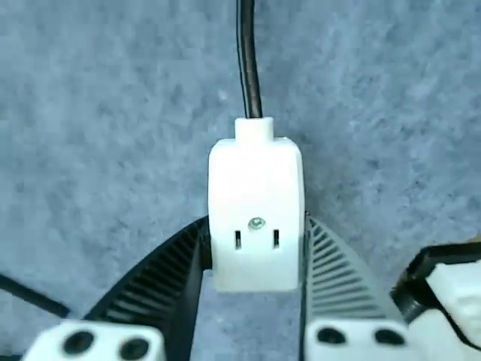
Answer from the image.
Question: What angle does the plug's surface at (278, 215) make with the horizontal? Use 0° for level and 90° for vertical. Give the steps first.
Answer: Normal (right, down, forward): x=-0.03, y=0.23, z=-0.97
Up: x=-0.06, y=0.43, z=-0.90
Result: 12°

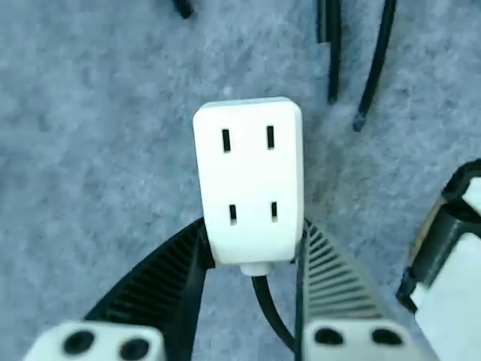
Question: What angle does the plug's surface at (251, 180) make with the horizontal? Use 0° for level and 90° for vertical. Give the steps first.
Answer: Normal (right, down, forward): x=-0.05, y=0.33, z=-0.94
Up: x=0.08, y=0.40, z=-0.91
Result: 8°

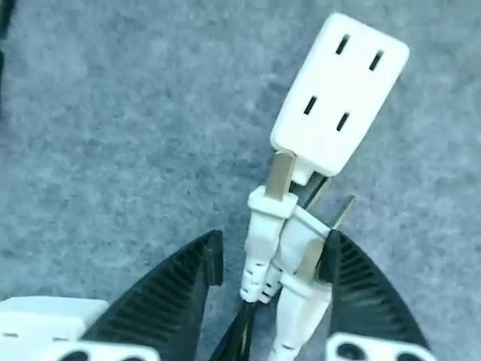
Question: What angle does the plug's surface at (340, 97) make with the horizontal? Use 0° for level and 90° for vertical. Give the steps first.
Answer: Normal (right, down, forward): x=-0.14, y=0.01, z=-0.99
Up: x=-0.16, y=0.04, z=-0.99
Result: 2°

